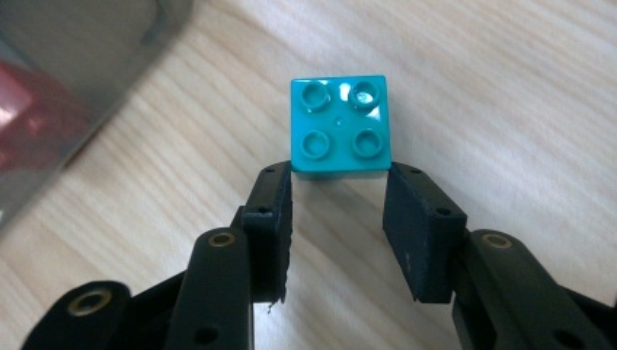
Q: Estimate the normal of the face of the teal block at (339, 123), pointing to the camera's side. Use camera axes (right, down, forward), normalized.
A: (-0.06, -0.09, -0.99)
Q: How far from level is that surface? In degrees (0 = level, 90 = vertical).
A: 3 degrees
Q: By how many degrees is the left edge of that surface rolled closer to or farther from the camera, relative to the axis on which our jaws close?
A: farther by 4 degrees
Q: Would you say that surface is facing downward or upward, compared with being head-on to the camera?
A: up
